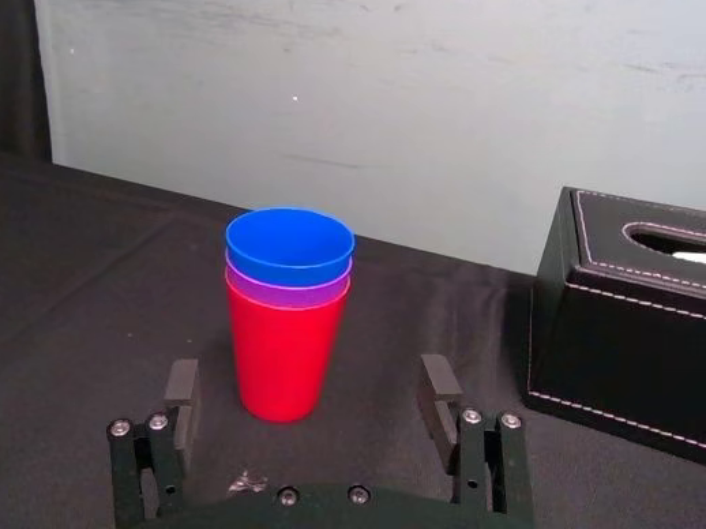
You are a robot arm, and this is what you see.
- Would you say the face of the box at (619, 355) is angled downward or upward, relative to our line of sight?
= Downward
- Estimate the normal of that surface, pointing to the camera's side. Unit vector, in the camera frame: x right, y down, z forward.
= [-0.28, 0.46, -0.84]
